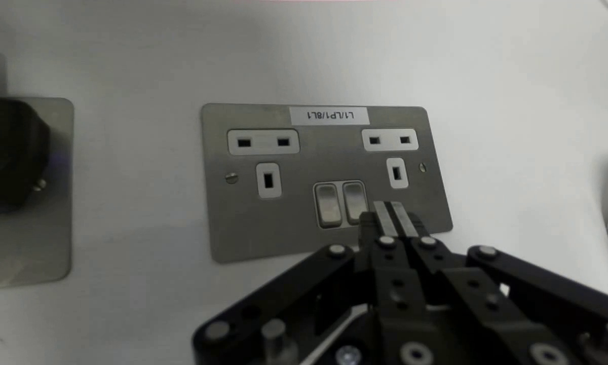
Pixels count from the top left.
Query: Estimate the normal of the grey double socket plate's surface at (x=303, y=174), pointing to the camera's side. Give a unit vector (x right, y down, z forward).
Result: [0.26, -0.27, -0.93]
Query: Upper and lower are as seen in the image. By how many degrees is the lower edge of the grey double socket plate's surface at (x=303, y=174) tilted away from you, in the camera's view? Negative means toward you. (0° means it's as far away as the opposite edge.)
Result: -18
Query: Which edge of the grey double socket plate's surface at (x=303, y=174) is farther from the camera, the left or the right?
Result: The right edge
